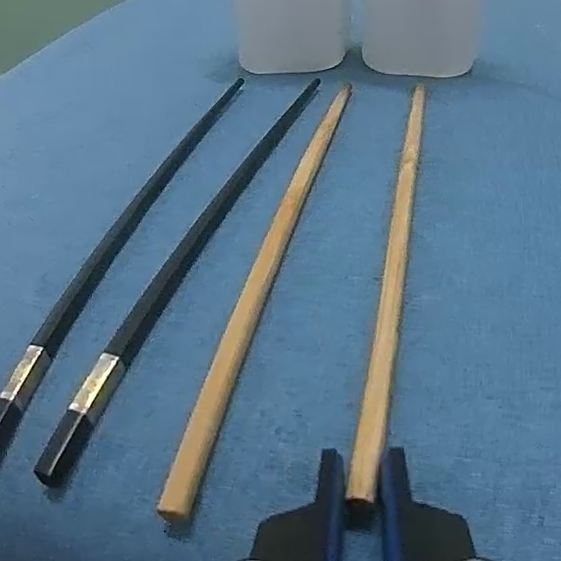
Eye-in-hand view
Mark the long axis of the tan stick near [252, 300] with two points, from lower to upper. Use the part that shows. [170, 522] and [347, 83]
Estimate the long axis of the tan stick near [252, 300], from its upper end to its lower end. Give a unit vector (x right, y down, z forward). x=-0.24, y=0.66, z=-0.71
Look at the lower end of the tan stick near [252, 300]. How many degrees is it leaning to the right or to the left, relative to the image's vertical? 22 deg left
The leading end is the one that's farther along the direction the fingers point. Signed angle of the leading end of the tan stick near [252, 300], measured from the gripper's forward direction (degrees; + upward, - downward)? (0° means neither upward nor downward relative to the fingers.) 32
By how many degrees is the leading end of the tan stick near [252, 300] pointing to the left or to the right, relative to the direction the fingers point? 10 deg right
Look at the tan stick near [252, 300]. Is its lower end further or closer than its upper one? Closer
